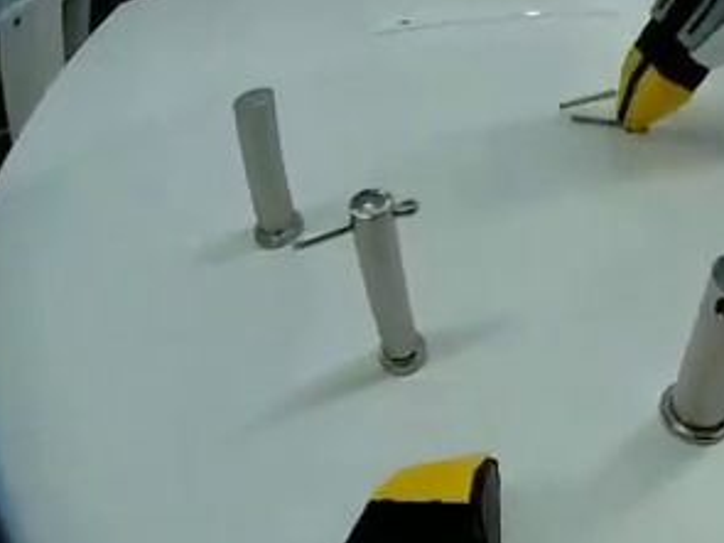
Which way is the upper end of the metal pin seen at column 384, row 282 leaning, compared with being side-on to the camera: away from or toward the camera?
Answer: Toward.
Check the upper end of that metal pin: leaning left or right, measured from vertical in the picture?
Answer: Left.
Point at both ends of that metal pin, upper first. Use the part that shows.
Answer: column 368, row 189 and column 408, row 373
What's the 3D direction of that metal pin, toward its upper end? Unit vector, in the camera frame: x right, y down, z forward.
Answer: (-0.19, -0.74, -0.65)
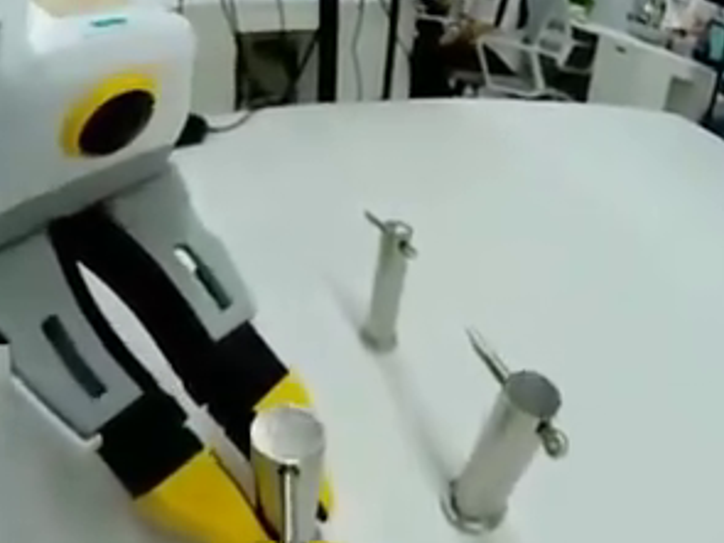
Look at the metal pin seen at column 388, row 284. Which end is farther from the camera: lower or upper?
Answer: Lower.
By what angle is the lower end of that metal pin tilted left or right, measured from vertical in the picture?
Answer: 11 degrees left.
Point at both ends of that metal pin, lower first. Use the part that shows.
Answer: column 375, row 351 and column 400, row 218
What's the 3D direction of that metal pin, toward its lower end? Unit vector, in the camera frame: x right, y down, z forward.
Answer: (-0.12, 0.83, 0.55)
